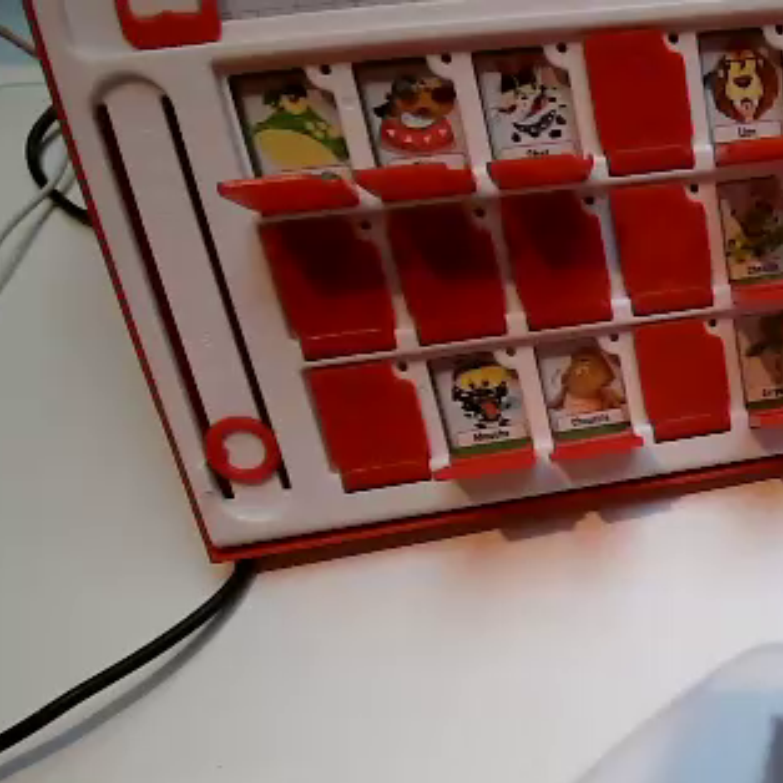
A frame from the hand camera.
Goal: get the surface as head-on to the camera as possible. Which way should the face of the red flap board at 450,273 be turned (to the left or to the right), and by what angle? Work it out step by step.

Normal (right, down, forward): [-0.16, 0.10, -0.98]
Result: Turn it 6° right

